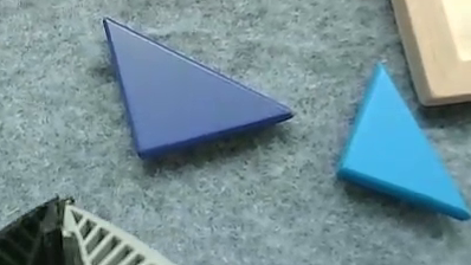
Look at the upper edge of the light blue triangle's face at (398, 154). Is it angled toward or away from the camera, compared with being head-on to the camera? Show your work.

Normal (right, down, forward): x=0.06, y=-0.29, z=-0.95
Result: Away.

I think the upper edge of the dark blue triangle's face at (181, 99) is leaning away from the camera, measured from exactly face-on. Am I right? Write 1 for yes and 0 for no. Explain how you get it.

Normal (right, down, forward): x=0.08, y=-0.23, z=-0.97
Result: 1

